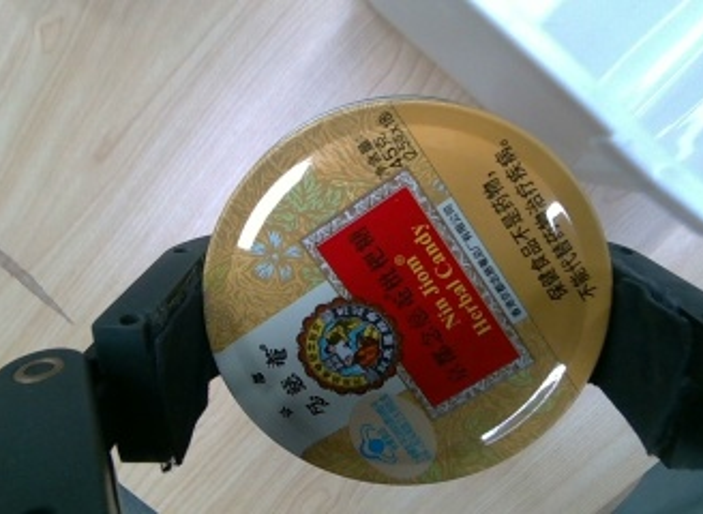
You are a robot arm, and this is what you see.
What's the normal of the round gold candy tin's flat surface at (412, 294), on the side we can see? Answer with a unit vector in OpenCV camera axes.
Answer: x=0.00, y=0.22, z=-0.98
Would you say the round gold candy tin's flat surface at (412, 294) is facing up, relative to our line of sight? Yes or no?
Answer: No.
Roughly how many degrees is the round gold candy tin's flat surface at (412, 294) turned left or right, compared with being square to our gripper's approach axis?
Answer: 1° left.
